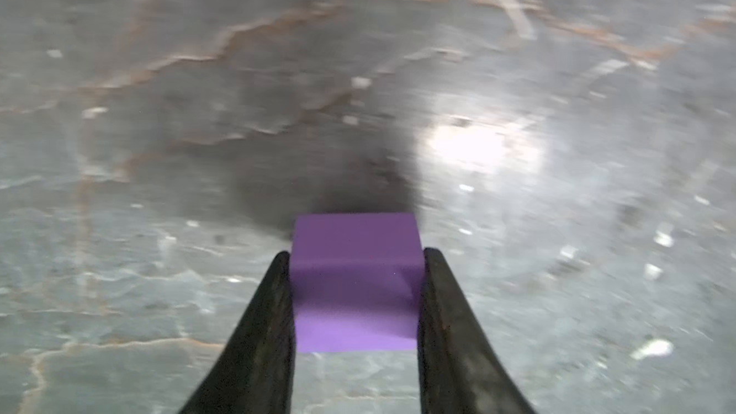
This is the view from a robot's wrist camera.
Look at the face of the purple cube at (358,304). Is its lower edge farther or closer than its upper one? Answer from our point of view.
farther

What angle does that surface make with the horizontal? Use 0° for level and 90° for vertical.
5°

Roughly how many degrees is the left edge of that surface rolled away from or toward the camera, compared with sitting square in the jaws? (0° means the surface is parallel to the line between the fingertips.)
2° away

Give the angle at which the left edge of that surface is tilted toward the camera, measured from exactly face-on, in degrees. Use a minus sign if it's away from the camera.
-2

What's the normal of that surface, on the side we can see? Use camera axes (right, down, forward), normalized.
x=0.00, y=0.63, z=-0.77

